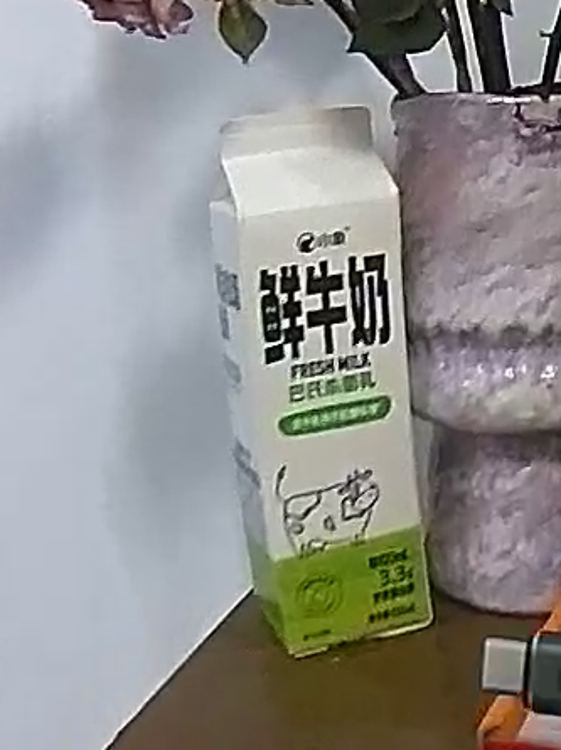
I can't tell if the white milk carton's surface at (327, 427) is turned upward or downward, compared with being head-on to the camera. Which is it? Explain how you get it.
Normal (right, down, forward): x=0.22, y=0.19, z=-0.96
Result: Down.

